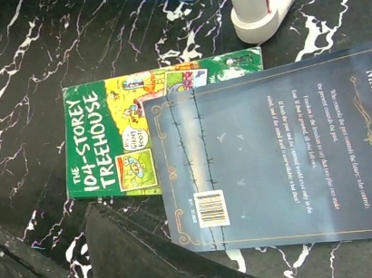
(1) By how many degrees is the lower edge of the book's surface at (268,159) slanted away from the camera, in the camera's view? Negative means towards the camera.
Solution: -3
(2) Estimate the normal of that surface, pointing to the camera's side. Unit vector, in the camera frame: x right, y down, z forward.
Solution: x=-0.10, y=-0.11, z=-0.99
